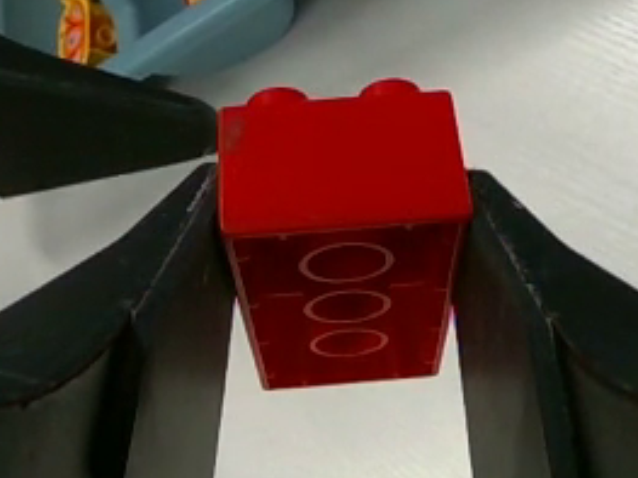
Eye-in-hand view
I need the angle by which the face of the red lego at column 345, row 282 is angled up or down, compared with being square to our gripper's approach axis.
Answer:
5° down
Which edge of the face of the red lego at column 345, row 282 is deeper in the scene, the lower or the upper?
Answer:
lower
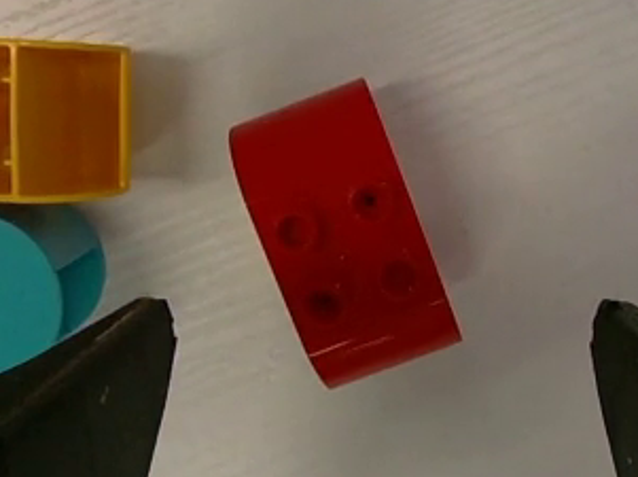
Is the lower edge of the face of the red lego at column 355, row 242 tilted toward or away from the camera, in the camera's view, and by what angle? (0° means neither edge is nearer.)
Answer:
6° away
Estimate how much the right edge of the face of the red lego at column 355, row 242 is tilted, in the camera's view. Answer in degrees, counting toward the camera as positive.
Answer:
4
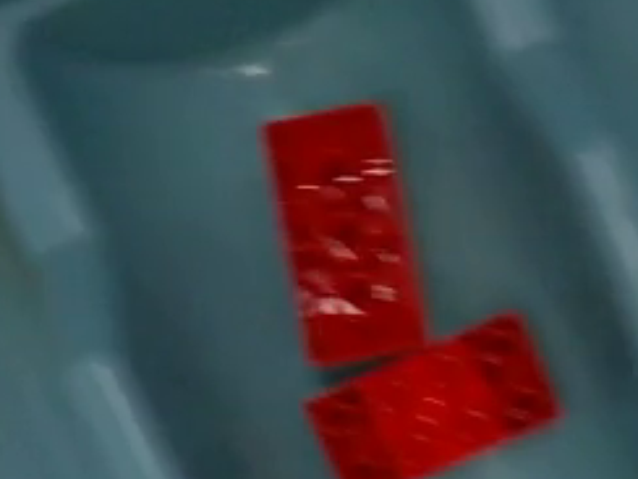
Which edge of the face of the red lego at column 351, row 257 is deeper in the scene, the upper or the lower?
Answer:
upper
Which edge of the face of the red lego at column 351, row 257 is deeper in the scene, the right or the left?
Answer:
left
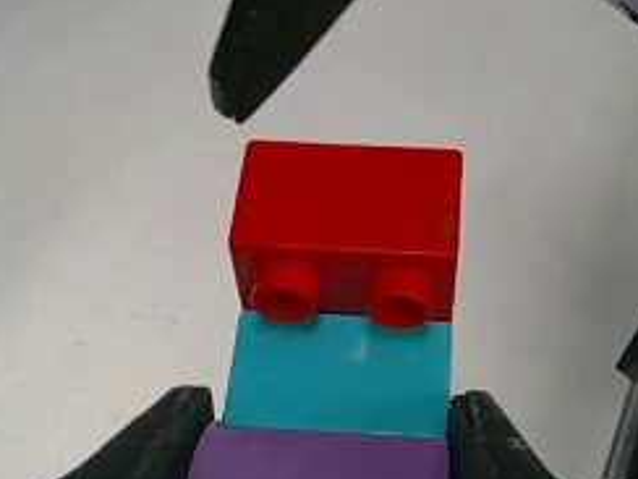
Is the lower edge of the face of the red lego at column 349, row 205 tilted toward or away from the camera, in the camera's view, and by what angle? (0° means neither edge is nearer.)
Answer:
36° toward
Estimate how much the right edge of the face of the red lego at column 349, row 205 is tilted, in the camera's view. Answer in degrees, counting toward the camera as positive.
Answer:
2
